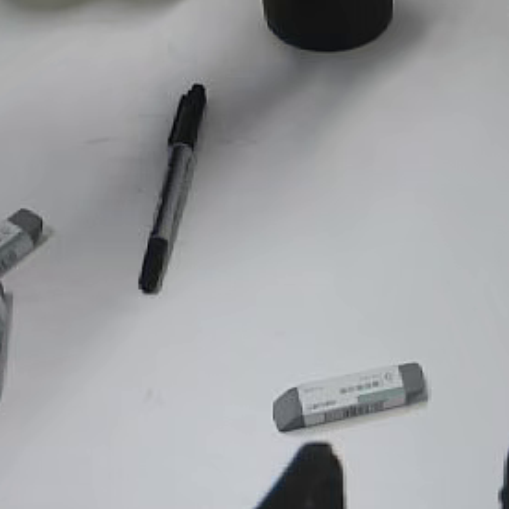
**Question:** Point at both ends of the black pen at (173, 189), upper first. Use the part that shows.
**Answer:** (197, 84) and (150, 293)

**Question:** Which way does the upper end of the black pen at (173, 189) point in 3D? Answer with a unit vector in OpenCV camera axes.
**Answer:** (0.12, -0.78, 0.61)

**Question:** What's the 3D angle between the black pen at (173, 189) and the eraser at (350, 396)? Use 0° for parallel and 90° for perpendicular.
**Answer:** 75 deg

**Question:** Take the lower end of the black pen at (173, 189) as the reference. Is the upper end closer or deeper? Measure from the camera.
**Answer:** deeper

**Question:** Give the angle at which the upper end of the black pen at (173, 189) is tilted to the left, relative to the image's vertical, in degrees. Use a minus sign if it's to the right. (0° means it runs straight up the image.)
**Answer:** -13

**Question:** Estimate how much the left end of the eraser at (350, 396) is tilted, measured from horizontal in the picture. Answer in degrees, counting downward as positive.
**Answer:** 11

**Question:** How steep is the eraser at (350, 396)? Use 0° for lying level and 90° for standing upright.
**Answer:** 1 deg

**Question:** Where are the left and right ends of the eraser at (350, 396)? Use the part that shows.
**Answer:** (272, 412) and (426, 381)

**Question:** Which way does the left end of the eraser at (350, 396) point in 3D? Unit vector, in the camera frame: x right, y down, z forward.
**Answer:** (-0.99, 0.17, -0.02)

